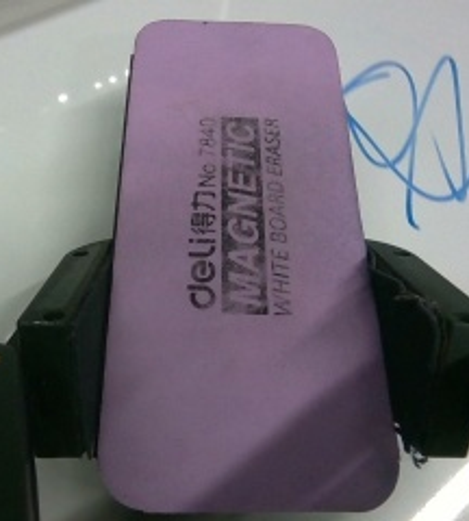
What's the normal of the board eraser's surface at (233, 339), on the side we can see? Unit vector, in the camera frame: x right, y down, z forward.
(0.16, -0.33, -0.93)
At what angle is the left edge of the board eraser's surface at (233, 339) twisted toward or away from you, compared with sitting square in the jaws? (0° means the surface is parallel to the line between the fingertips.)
toward by 4°
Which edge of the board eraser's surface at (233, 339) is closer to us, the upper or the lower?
lower
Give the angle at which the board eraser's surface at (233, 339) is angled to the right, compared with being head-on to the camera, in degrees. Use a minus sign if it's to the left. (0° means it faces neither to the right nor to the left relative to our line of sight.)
9
